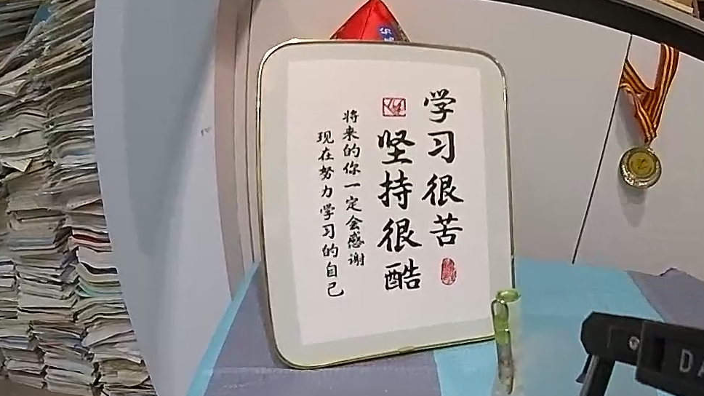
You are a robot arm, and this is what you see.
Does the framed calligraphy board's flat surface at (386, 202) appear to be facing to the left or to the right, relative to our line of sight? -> Right.
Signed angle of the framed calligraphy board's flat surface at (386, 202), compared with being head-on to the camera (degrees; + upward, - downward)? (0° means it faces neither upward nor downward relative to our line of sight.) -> 6
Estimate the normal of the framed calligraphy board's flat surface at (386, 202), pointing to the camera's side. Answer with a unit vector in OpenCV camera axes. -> x=0.18, y=-0.12, z=-0.98
